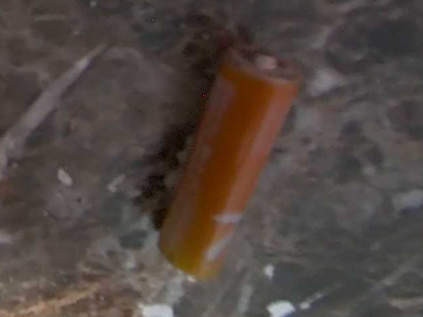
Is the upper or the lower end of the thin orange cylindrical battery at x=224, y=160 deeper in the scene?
The lower end
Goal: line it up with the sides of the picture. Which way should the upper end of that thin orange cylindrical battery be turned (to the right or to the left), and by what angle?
Turn it to the left by 22 deg
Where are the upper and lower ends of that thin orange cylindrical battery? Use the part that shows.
x=267, y=53 and x=180, y=269
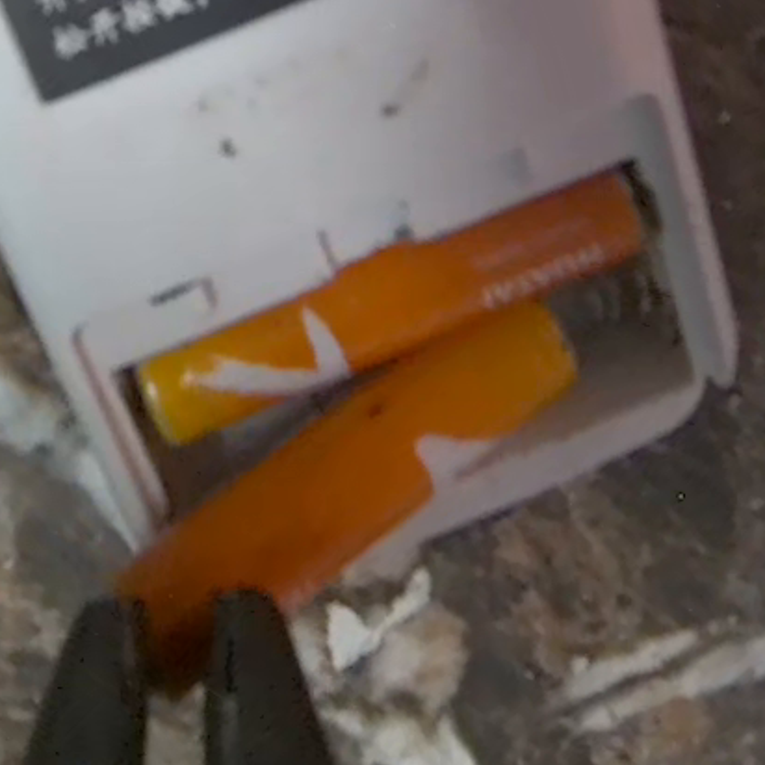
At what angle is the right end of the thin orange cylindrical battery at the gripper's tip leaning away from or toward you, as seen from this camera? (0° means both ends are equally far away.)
Away from me by 4 deg
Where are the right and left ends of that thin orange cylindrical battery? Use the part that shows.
x=637, y=201 and x=147, y=414
